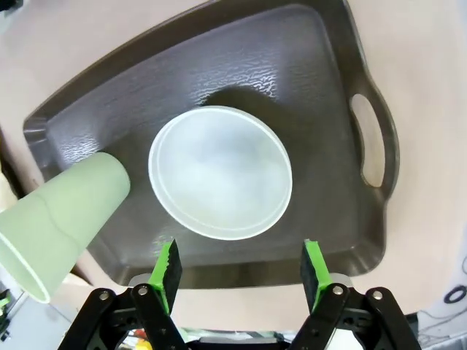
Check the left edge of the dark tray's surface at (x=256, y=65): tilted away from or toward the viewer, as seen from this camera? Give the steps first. Normal (right, down, forward): (-0.22, 0.47, -0.86)
Result: Away from the viewer
